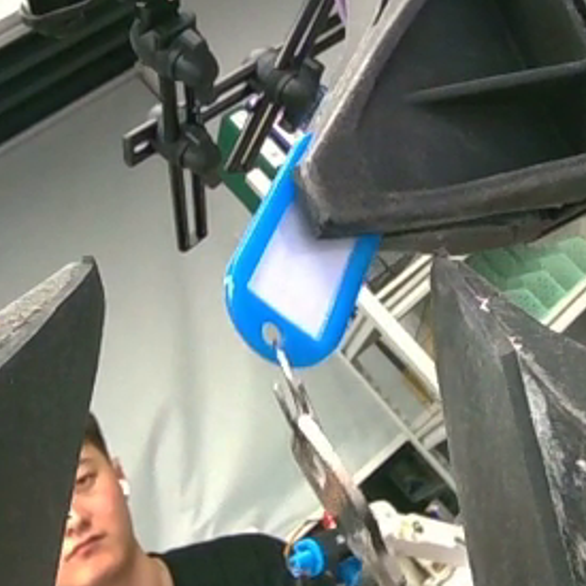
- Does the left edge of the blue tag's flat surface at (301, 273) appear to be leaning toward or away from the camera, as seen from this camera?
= Toward.
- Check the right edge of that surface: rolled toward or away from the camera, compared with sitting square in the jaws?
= Away.
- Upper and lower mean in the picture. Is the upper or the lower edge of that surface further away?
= Upper.
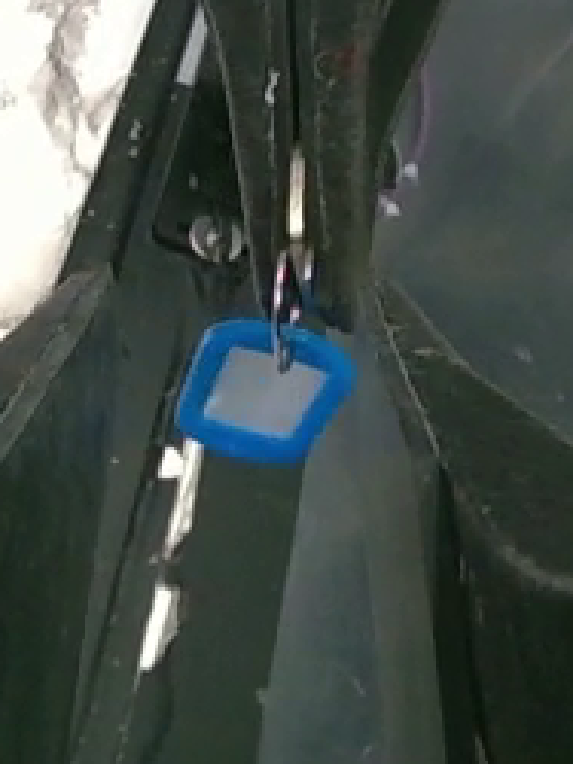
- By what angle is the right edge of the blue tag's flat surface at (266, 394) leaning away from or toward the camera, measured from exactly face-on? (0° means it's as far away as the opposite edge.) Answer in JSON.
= {"direction": "toward", "degrees": 10}
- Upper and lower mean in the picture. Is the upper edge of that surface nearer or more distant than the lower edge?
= Nearer.
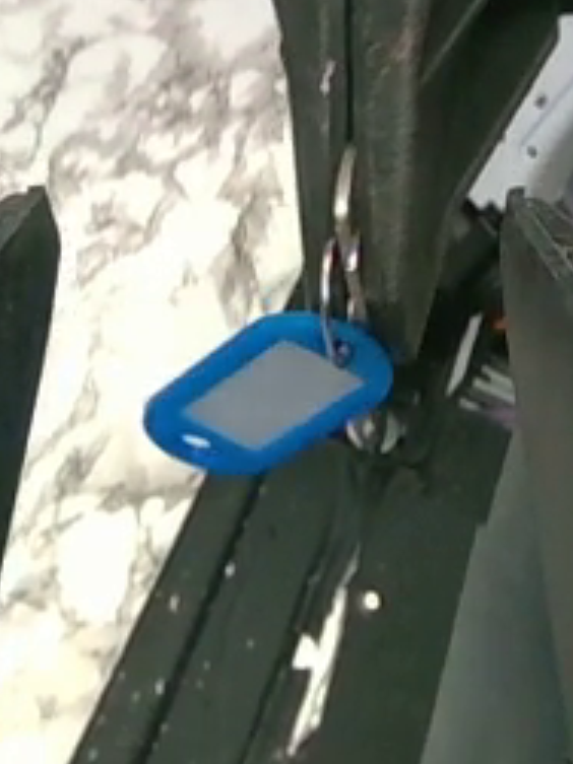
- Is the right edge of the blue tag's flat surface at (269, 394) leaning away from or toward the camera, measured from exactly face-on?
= Toward.
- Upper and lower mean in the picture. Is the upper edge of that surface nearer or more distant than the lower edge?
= Nearer.
